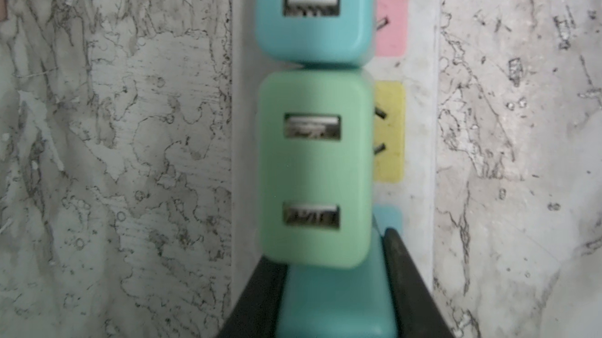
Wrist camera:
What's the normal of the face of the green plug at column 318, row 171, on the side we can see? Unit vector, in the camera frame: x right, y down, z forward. [-0.20, 0.28, -0.94]
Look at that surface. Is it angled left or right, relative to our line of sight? Left
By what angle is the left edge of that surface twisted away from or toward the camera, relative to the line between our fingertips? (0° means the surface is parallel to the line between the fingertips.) Away by 6°
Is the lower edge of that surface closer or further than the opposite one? Further
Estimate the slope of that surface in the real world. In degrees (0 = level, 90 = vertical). 4°
